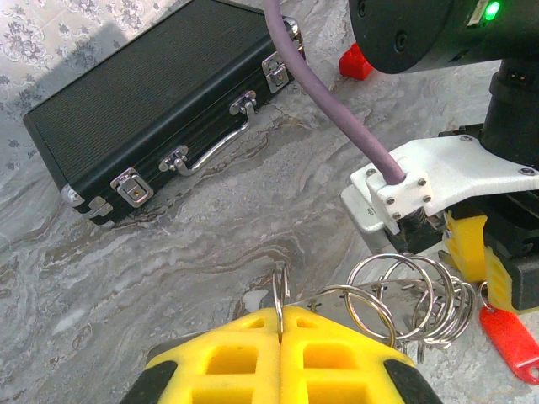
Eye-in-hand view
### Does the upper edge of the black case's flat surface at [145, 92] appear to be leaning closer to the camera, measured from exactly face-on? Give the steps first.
Normal (right, down, forward): (-0.27, -0.54, -0.80)
Result: No.

